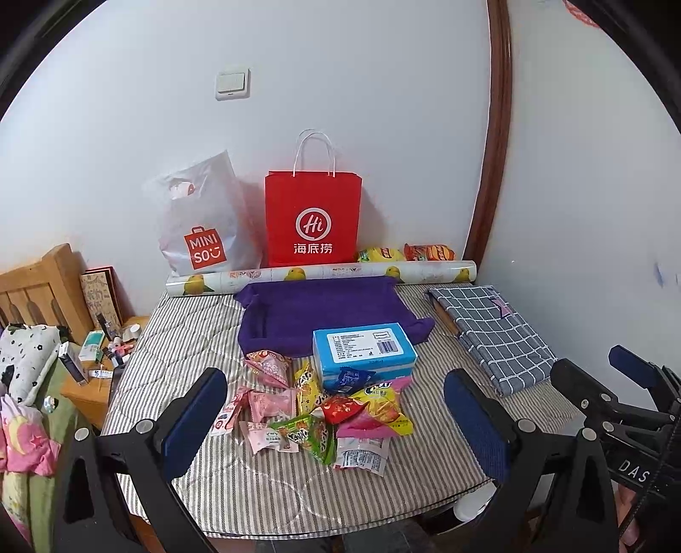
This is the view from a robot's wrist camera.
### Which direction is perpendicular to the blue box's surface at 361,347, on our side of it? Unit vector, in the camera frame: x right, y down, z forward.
x=0.08, y=-0.86, z=-0.51

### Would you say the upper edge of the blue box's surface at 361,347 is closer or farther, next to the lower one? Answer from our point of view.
Farther.

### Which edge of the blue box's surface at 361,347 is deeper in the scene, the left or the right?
The right edge.

